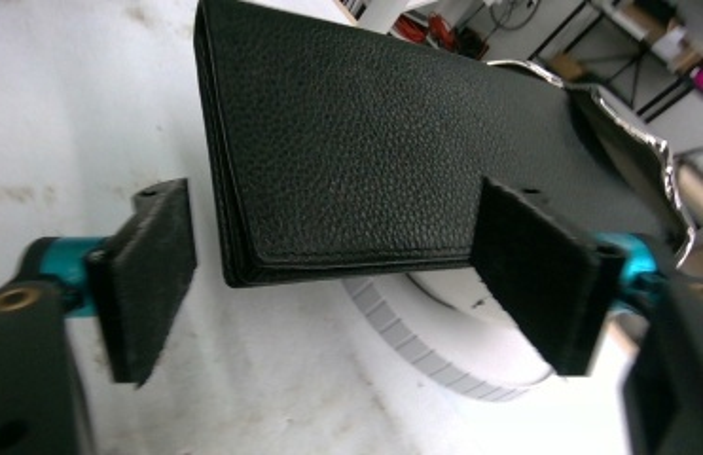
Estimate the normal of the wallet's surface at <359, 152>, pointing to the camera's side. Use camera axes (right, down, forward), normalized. [0.44, -0.50, -0.75]
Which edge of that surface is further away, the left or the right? Right
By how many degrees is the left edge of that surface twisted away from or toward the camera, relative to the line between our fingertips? Toward by 20 degrees
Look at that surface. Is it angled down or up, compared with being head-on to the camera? Up
